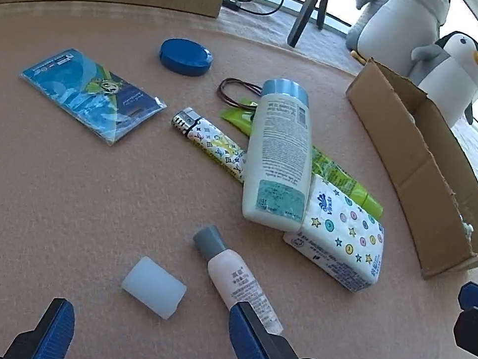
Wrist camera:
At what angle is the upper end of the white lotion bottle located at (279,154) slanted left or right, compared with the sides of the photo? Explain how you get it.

Ends: upper (283,78); lower (270,229)
Result: Right by 5 degrees

